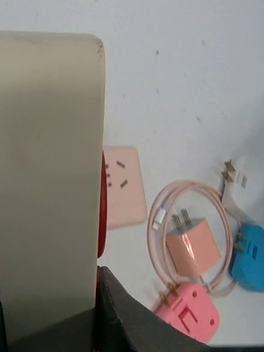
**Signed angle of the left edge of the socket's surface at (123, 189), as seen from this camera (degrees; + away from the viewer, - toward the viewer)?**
-38

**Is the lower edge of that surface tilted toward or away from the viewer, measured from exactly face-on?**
Toward.

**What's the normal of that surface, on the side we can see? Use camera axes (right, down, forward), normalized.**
[0.63, -0.19, -0.75]

